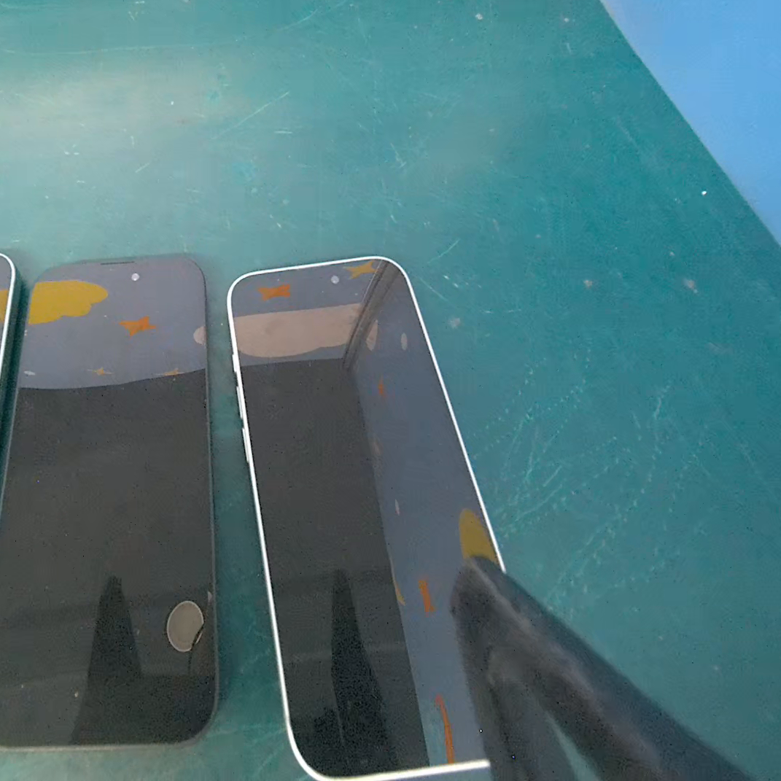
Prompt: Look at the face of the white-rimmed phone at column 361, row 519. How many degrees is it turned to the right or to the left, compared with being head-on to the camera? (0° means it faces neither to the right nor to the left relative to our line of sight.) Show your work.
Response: Normal (right, down, forward): x=0.28, y=-0.35, z=-0.90
Result: To the right by 13°.

